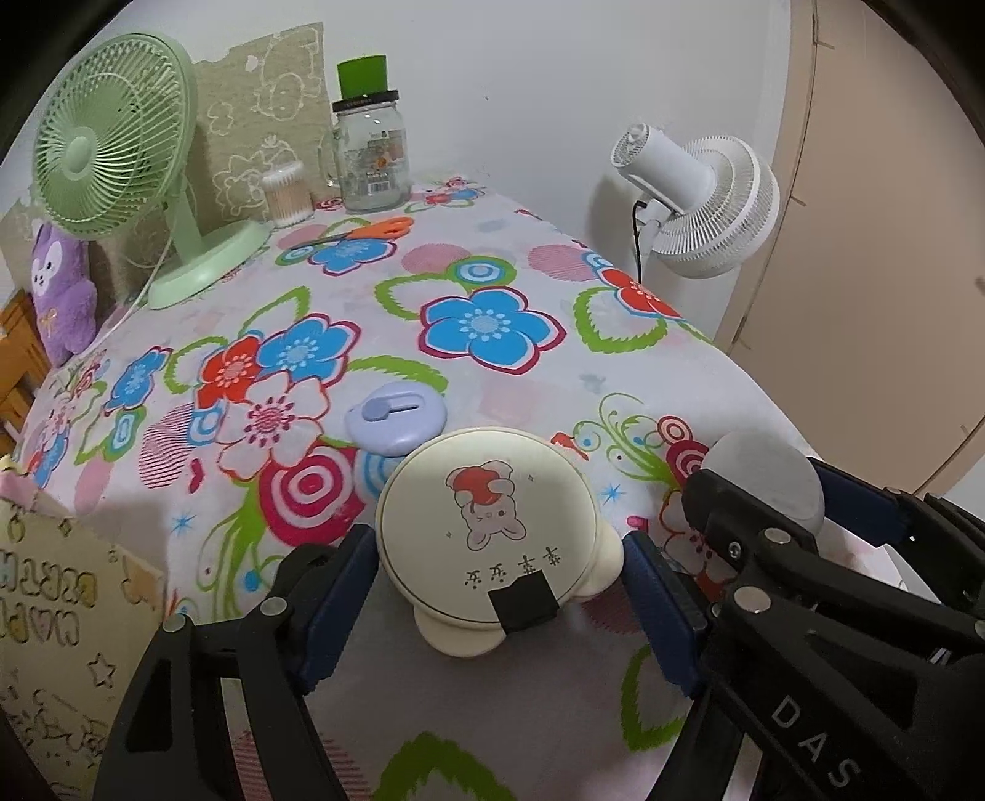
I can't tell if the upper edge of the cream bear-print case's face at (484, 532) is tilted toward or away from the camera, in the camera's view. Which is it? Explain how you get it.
Normal (right, down, forward): (0.01, -0.68, -0.73)
Result: Away
